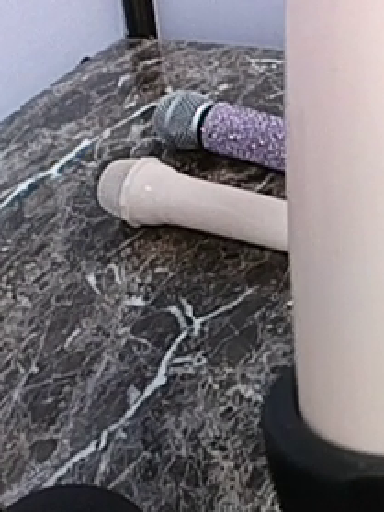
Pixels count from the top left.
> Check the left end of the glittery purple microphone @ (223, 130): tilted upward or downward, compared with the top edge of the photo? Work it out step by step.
Ends: left (154, 113); right (291, 148)
Result: up
